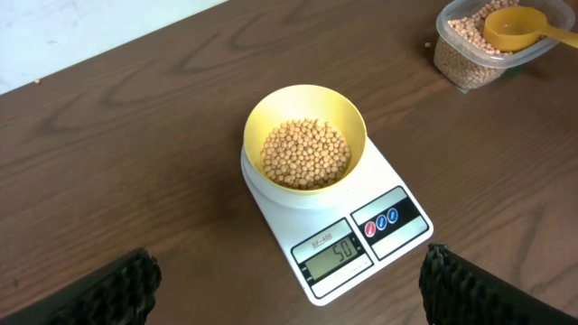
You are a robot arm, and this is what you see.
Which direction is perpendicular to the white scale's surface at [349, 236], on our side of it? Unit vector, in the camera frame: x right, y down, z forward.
x=0.01, y=-0.36, z=-0.93

